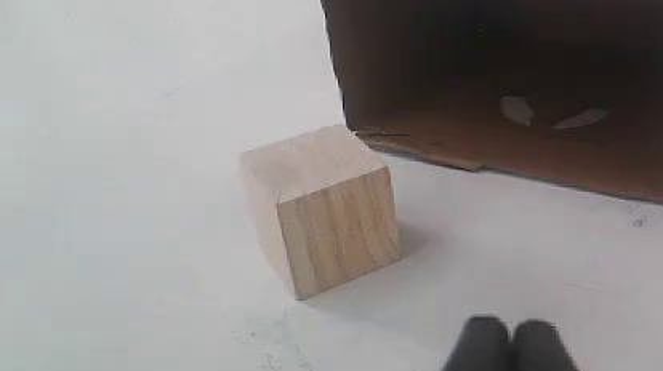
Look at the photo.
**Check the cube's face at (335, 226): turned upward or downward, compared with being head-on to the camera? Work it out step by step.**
Normal (right, down, forward): [0.41, 0.44, -0.80]
Result: down

